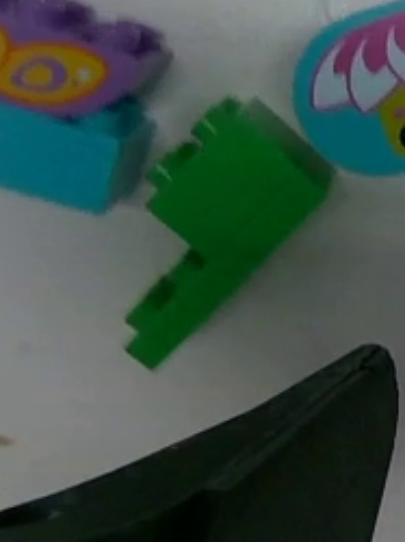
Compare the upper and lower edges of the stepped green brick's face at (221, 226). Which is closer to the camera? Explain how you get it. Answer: Normal (right, down, forward): x=-0.21, y=0.34, z=-0.92
Result: upper
